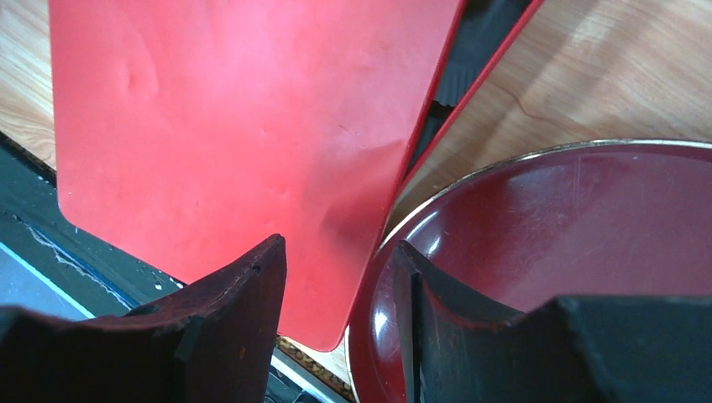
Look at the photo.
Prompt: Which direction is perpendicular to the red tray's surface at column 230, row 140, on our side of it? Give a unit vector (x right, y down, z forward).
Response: (-0.30, 0.28, -0.91)

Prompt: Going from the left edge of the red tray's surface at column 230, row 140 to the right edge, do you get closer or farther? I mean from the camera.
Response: Closer

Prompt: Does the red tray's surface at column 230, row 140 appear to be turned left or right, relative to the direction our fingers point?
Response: Left

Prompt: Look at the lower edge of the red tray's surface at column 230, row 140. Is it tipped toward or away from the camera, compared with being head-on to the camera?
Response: Away from the camera

